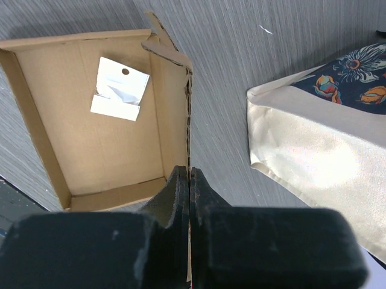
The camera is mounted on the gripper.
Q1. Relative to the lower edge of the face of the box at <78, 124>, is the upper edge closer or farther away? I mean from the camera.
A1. Closer.

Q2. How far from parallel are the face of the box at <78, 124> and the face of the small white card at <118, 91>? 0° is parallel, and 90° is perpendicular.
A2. 5°.

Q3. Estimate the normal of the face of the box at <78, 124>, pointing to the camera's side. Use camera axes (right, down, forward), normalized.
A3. (0.33, 0.48, -0.82)

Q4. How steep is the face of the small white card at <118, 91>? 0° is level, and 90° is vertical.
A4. 5°.

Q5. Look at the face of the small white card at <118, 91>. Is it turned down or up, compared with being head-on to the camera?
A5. Down.

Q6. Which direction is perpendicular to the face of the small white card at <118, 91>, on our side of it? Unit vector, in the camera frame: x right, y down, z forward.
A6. (0.28, 0.54, -0.79)

